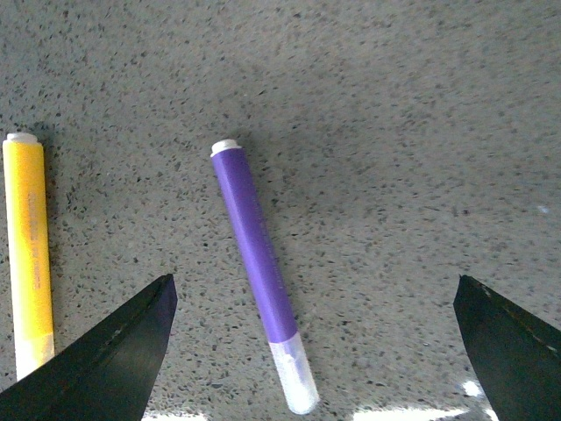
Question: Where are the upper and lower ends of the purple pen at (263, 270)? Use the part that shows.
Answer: (223, 140) and (306, 413)

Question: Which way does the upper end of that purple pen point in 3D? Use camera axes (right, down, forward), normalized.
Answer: x=-0.29, y=-0.96, z=0.01

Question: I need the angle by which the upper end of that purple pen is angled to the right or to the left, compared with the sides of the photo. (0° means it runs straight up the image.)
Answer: To the left by 17°.

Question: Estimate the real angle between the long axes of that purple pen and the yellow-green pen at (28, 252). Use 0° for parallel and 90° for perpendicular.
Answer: 14°.

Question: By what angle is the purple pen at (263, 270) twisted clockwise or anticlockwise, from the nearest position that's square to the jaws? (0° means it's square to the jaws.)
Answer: Anticlockwise by 21°.

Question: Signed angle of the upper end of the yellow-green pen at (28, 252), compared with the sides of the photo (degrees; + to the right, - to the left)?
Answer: -3

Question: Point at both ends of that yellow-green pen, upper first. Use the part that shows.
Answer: (22, 132) and (35, 375)

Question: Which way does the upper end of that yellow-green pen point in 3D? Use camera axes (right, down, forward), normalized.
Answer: x=-0.04, y=-1.00, z=0.00

